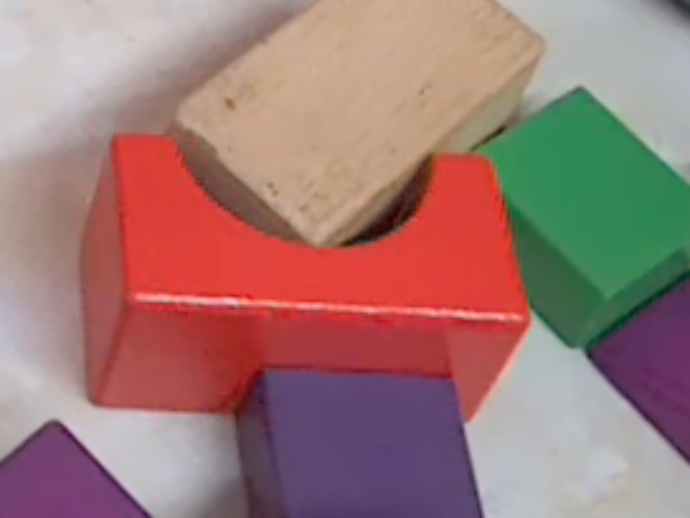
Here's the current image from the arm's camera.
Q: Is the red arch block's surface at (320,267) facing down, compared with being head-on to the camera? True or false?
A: False.
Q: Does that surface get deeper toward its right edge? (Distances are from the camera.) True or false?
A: True.
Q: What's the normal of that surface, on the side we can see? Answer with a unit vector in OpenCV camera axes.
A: (0.28, -0.55, -0.79)
